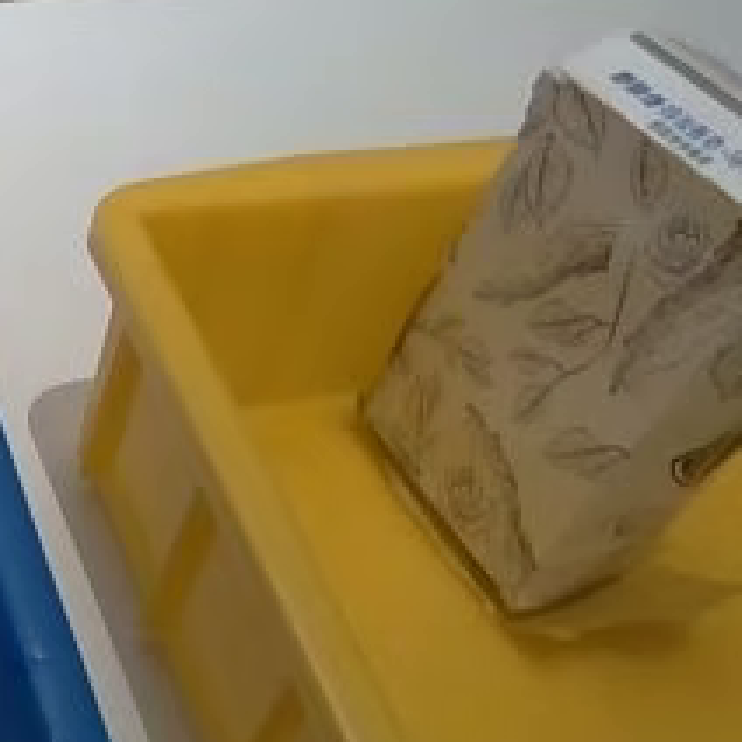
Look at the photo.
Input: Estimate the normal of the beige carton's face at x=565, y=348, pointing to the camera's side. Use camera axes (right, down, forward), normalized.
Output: (-0.80, 0.13, -0.59)
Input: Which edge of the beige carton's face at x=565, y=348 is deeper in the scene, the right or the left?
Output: The left edge.
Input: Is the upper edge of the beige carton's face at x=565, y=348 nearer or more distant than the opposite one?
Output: Nearer.
